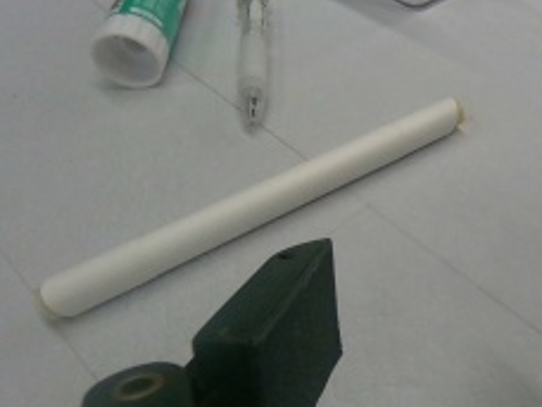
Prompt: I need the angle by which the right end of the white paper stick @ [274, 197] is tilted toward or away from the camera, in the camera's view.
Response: away from the camera by 10°

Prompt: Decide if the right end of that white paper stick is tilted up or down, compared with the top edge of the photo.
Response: up

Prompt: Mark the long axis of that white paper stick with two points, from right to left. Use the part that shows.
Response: [460, 108] and [44, 308]

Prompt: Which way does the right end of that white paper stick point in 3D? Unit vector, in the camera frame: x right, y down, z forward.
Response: (0.88, -0.46, 0.13)

